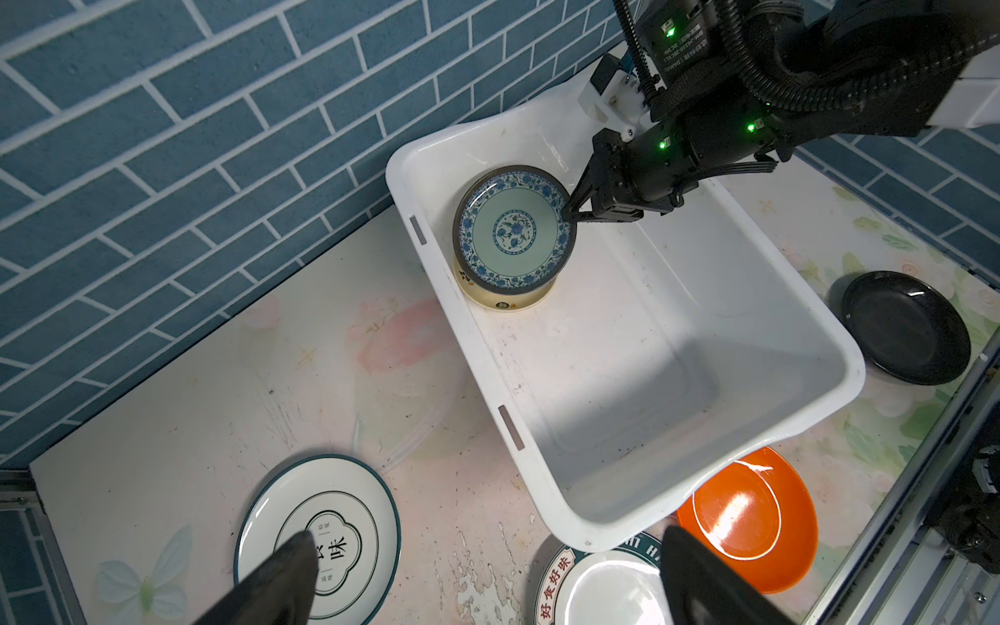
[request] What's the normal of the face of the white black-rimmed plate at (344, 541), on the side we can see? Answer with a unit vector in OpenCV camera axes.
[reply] x=0.01, y=-0.40, z=-0.92
